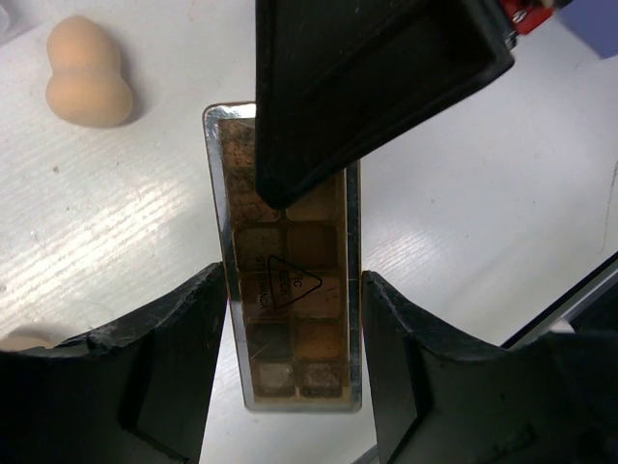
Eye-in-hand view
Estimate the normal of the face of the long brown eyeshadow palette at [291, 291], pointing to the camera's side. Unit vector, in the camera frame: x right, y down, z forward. x=-0.04, y=0.27, z=-0.96
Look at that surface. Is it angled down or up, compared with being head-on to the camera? down
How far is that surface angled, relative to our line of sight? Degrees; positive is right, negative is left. -5
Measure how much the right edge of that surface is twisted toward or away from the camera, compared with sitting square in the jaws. 2° toward
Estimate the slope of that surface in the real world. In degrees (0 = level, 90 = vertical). 20°
